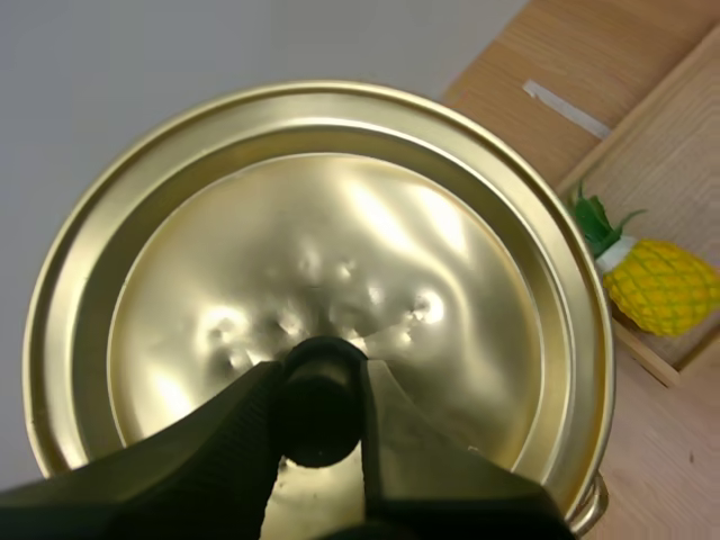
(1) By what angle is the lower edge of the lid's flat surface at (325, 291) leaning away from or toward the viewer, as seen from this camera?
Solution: away by 7°
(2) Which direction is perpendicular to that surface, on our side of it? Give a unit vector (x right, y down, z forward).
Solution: x=-0.01, y=0.07, z=-1.00
